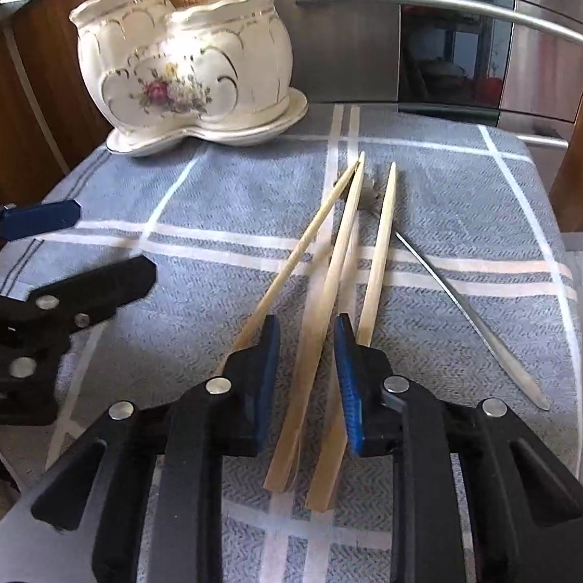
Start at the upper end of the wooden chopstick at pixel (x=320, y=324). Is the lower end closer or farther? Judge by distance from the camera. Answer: closer
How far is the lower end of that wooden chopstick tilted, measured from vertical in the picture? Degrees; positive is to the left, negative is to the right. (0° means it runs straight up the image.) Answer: 16
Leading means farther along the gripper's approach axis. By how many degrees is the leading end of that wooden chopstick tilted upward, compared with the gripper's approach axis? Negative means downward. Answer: 39
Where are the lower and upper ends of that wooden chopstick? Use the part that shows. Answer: (x=269, y=490) and (x=363, y=153)
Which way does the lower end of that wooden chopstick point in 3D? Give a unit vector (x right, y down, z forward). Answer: (-0.29, 0.85, -0.44)
